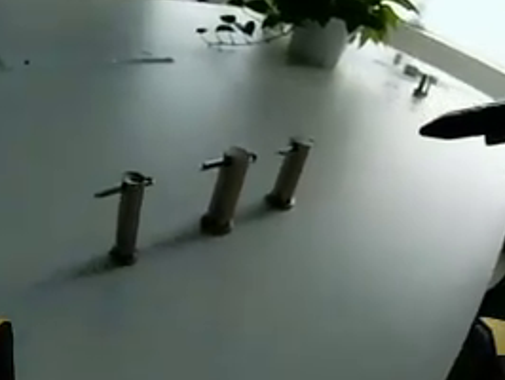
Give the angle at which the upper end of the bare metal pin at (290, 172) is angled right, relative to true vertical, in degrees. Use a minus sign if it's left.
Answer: -2
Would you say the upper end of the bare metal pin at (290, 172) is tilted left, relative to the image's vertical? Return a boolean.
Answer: False
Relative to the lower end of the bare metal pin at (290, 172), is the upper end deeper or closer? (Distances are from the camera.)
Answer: Closer
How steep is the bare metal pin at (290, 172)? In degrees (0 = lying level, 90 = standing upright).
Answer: 84°
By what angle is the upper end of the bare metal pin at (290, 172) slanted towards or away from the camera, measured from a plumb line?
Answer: 6° away
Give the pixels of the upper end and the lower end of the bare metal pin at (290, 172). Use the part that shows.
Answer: (302, 136) and (277, 207)
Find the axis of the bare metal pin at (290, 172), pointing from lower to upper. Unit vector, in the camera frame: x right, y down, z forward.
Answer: x=0.28, y=-0.86, z=-0.42
